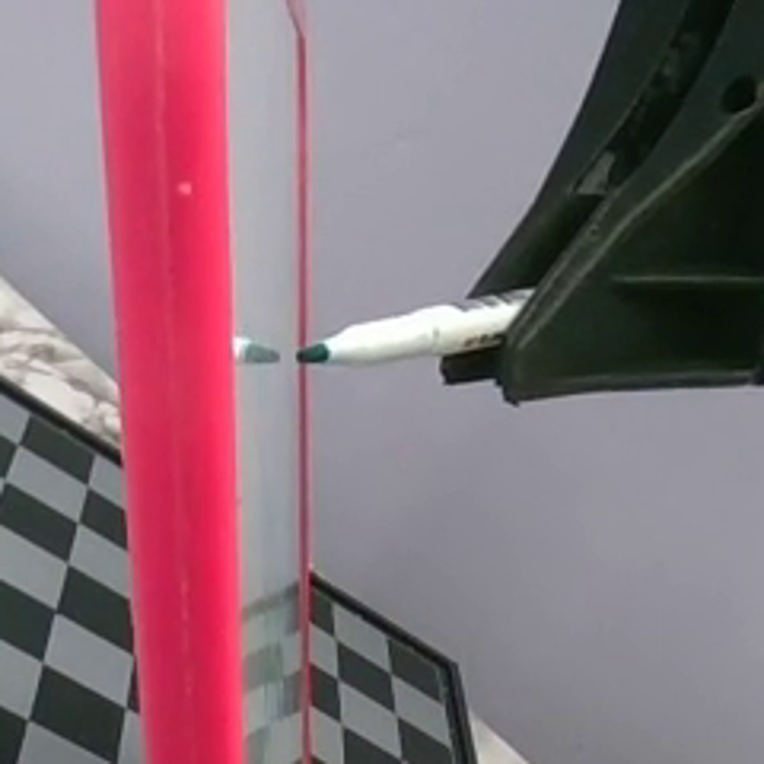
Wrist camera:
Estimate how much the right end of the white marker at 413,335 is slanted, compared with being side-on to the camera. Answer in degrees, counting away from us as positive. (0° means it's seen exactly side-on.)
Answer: 44
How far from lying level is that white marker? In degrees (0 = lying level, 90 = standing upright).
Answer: 22 deg.
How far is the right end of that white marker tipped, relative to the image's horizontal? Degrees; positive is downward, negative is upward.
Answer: -11
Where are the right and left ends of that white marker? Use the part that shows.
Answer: 532,312 and 297,358
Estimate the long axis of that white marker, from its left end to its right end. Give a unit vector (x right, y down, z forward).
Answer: x=0.73, y=-0.15, z=0.67
